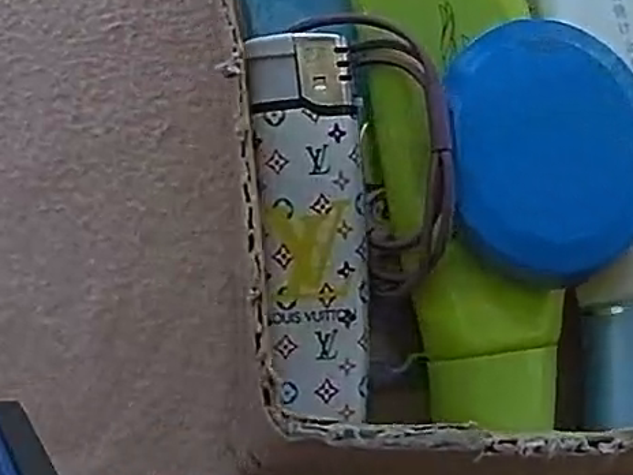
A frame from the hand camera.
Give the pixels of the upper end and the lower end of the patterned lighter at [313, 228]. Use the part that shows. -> [287, 32] and [322, 425]
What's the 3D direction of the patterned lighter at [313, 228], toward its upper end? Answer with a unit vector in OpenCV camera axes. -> (-0.10, -1.00, -0.02)
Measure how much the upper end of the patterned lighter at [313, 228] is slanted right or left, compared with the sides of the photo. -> 5 deg left
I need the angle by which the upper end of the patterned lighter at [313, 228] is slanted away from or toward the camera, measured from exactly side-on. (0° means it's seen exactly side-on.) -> 0 deg
